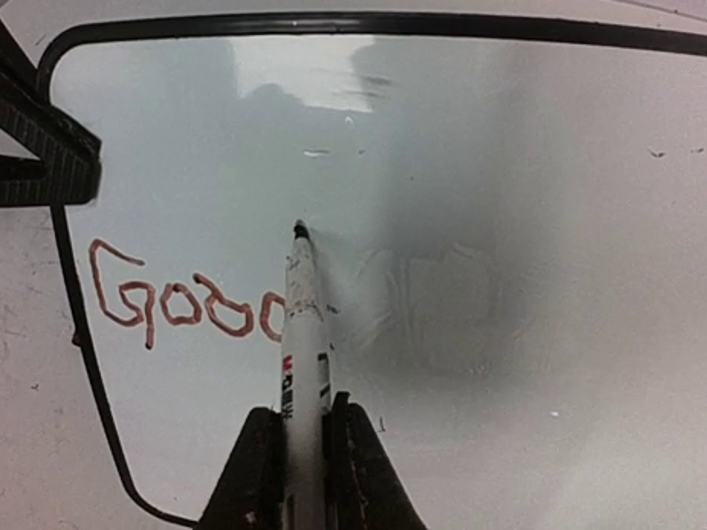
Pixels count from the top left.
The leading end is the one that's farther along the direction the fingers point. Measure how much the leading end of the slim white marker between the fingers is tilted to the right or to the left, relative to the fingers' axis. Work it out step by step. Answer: Ends: upper (302, 222); lower (306, 529)
Axis, lower to upper (right, down, forward): x=-0.09, y=-0.57, z=0.81
Fingers: x=-0.08, y=-0.60, z=0.79
Result: 0°
